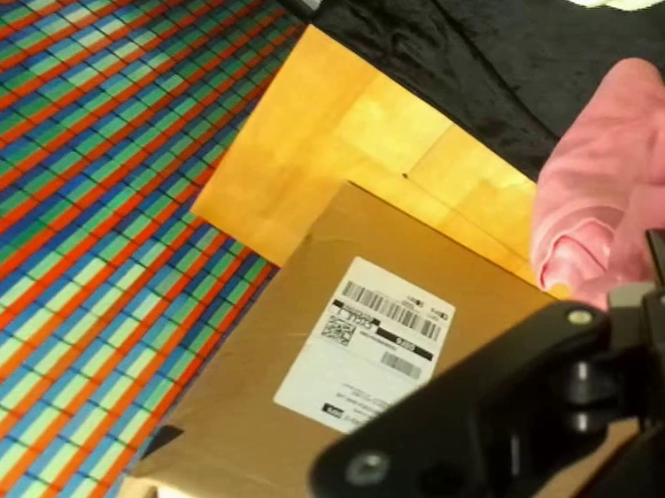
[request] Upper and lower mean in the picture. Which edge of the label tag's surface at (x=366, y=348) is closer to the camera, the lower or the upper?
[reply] The lower edge.
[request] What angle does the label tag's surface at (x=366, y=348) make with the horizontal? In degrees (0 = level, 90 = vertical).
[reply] 86 degrees.
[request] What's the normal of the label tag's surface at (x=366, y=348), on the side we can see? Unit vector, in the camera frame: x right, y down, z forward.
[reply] [0.26, -0.62, -0.74]
